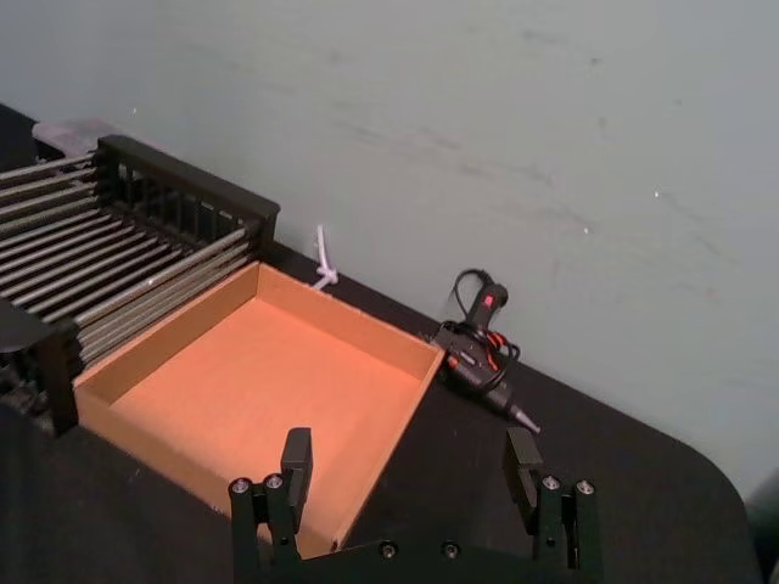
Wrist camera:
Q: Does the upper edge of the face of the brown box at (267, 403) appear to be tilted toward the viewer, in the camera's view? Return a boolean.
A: false
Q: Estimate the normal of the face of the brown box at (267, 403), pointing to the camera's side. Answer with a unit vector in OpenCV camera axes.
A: x=0.24, y=-0.80, z=-0.55
